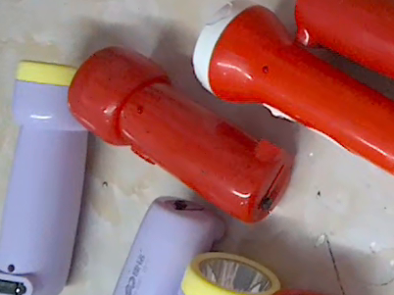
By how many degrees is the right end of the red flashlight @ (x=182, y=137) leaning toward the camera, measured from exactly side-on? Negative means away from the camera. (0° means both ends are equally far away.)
33

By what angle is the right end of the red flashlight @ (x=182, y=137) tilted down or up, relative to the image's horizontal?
33° down

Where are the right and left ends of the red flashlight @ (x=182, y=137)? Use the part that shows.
(x=278, y=200) and (x=78, y=68)

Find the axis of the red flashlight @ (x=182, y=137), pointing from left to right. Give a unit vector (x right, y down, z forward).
[0.71, 0.47, -0.52]

